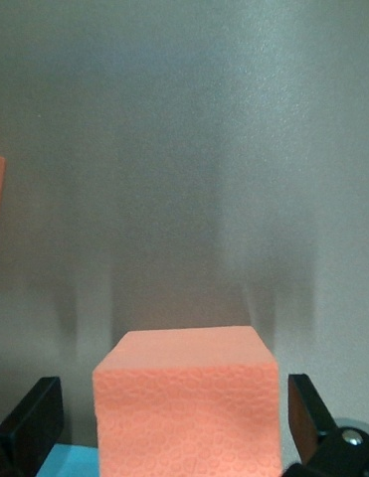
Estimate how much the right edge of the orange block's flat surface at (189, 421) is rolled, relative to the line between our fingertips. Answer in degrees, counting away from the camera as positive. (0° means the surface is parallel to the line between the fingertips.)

-1

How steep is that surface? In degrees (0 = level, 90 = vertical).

1 degree

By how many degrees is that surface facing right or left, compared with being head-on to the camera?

2 degrees left

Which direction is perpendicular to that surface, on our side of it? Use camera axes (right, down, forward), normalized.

(-0.05, -0.01, -1.00)

